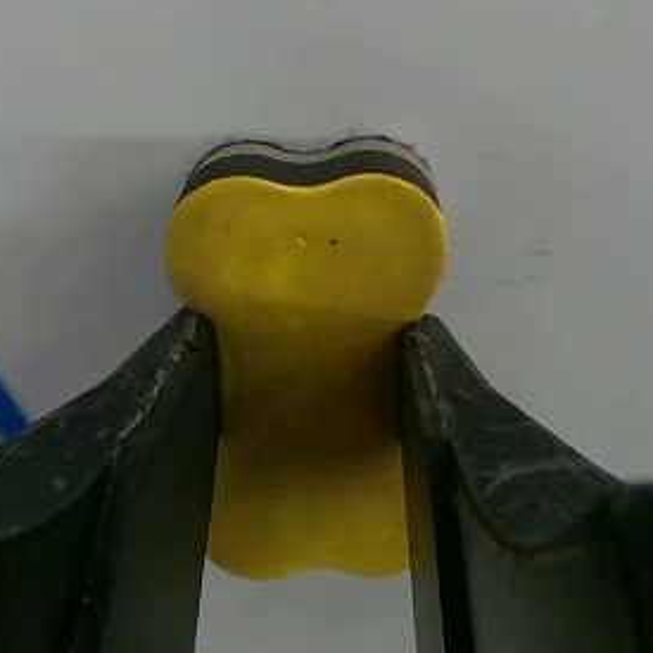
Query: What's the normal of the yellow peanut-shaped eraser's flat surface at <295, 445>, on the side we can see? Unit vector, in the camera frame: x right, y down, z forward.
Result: x=0.02, y=0.42, z=-0.91
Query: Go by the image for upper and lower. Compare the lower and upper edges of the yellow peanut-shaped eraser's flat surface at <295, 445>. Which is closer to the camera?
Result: upper
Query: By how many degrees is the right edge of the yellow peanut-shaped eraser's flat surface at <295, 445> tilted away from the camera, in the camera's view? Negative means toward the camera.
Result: 0
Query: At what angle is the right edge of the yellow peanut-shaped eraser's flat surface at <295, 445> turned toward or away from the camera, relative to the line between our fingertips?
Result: away by 3°
